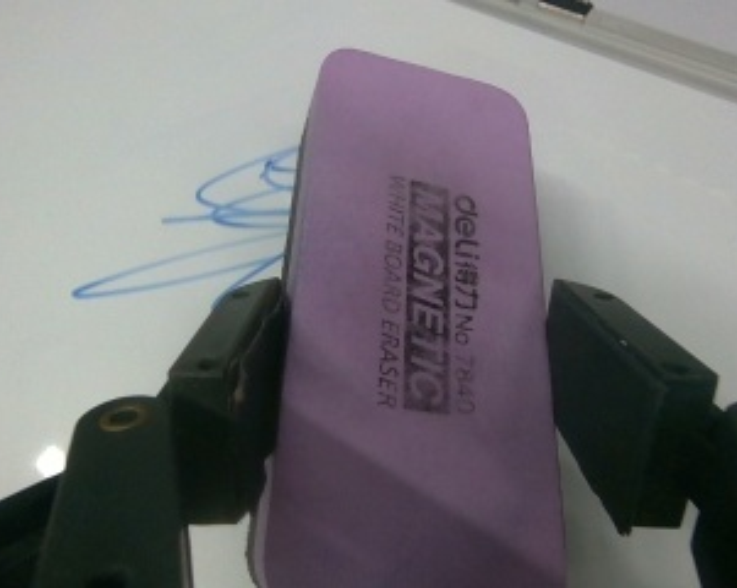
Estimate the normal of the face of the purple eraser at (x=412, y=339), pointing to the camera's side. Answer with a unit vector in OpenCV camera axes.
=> [0.19, -0.39, -0.90]
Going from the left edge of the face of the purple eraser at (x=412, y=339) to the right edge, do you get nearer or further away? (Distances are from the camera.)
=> Further away.
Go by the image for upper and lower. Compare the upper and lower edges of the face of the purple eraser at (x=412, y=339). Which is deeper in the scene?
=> The upper edge.
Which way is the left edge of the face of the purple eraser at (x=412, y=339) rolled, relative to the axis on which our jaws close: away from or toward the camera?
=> Toward the camera.
